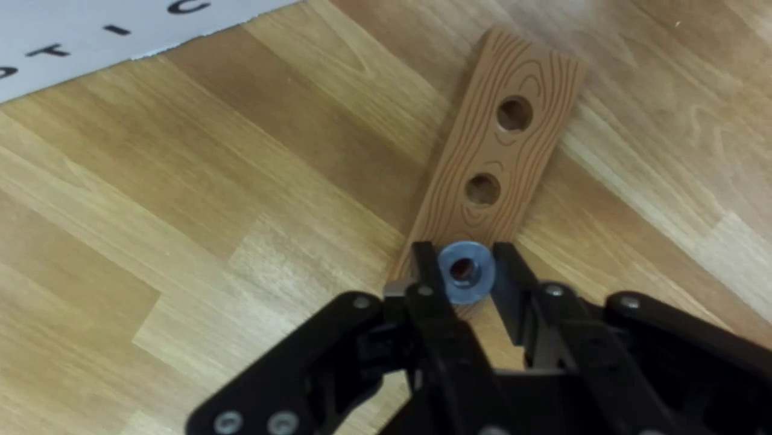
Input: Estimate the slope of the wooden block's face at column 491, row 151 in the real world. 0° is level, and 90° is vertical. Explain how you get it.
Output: Normal (right, down, forward): x=0.04, y=0.21, z=-0.98
Up: x=0.04, y=0.21, z=-0.98
Result: 0°
